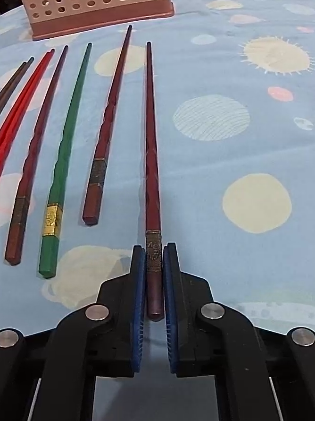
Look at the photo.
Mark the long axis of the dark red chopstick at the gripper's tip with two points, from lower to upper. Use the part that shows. <156, 320> and <148, 42>
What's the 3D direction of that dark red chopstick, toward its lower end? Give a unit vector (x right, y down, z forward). x=0.03, y=0.83, z=-0.55
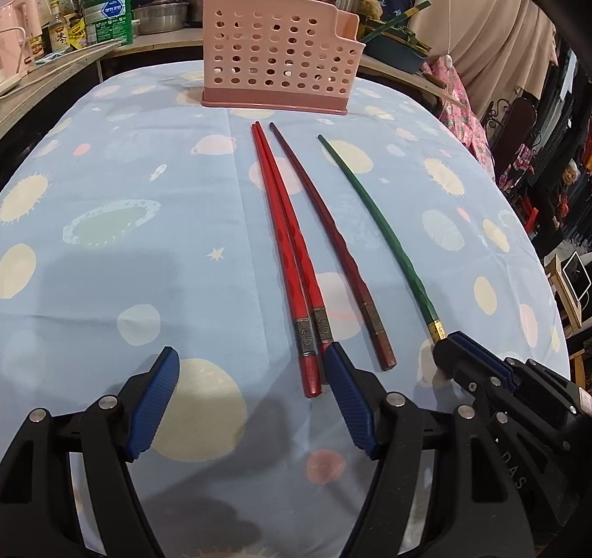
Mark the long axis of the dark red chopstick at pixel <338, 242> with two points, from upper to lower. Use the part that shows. <270, 123> and <389, 369>
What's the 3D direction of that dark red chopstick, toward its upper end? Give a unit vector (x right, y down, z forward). x=-0.30, y=-0.86, z=0.42
